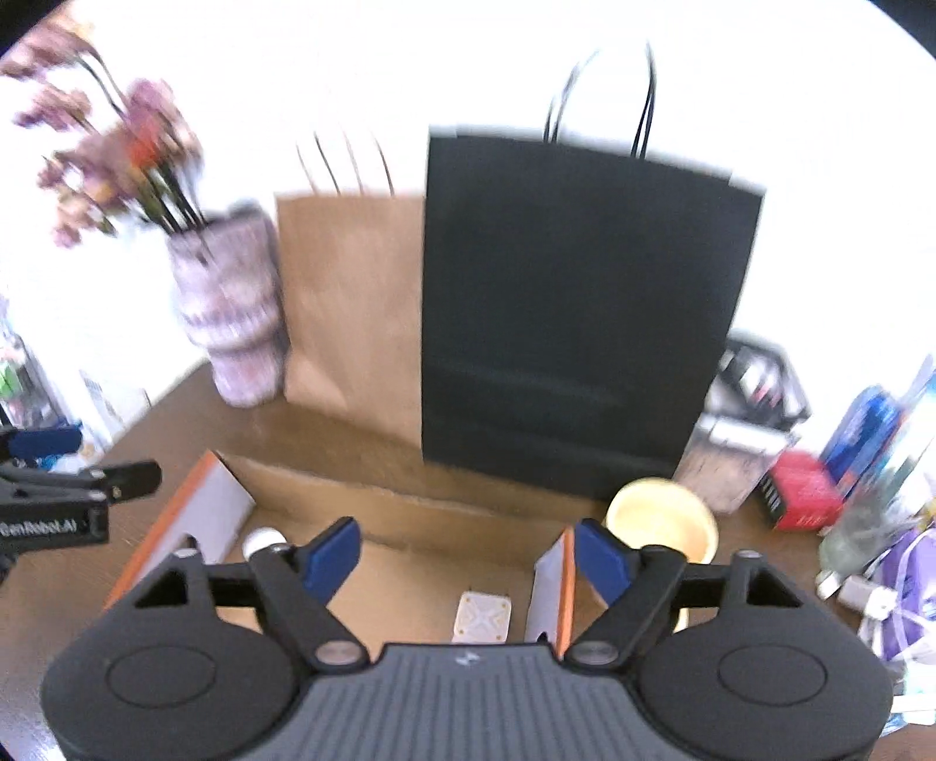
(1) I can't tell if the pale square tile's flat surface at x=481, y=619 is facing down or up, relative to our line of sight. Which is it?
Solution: up
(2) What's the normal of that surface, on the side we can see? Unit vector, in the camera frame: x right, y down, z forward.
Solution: x=0.02, y=-0.81, z=-0.59
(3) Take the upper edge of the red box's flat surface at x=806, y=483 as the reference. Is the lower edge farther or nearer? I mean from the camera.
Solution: nearer
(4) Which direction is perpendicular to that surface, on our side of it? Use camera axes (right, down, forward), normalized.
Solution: x=0.05, y=-0.83, z=-0.56
